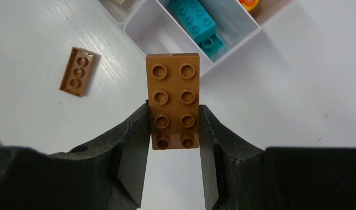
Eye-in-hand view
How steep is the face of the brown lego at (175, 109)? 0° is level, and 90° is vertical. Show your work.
Normal (right, down, forward): x=0.00, y=0.35, z=-0.94
Up: x=-0.04, y=0.18, z=-0.98
Result: 10°
